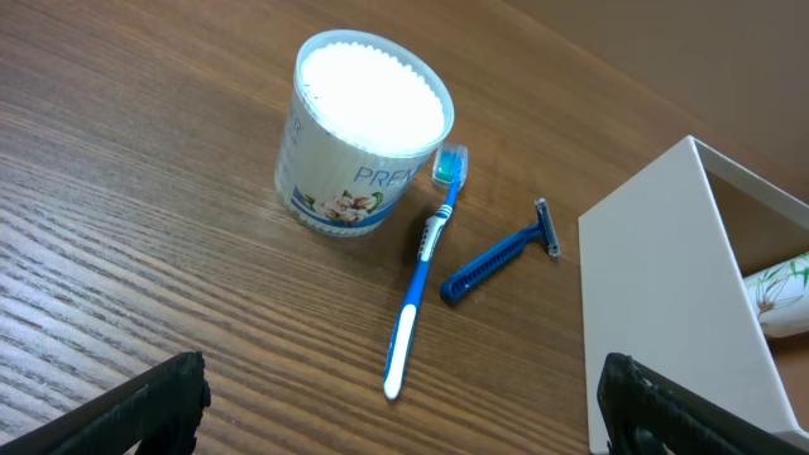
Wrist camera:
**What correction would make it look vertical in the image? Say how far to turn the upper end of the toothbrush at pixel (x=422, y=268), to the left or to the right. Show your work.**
Ends: upper (x=460, y=146); lower (x=383, y=397)
Result: Turn it left by 17 degrees

